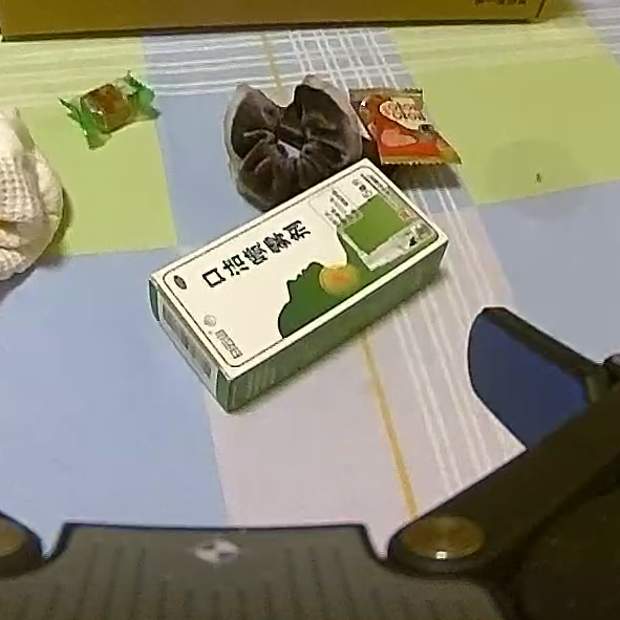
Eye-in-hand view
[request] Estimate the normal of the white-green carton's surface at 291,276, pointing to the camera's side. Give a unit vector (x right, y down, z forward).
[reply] [0.14, -0.49, -0.86]
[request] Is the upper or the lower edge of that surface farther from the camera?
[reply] upper
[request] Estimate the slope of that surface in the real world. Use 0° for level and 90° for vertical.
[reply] 1°
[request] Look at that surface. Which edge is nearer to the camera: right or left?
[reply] left
